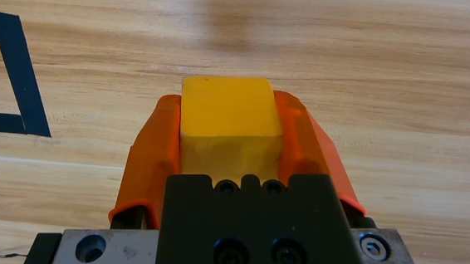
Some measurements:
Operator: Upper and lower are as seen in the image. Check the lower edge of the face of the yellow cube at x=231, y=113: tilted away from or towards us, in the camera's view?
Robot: towards
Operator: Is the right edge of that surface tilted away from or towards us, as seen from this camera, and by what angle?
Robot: away by 5 degrees
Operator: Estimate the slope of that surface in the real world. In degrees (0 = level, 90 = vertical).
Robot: 80 degrees
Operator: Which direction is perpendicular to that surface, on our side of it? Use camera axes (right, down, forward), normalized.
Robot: (0.08, -0.64, -0.77)
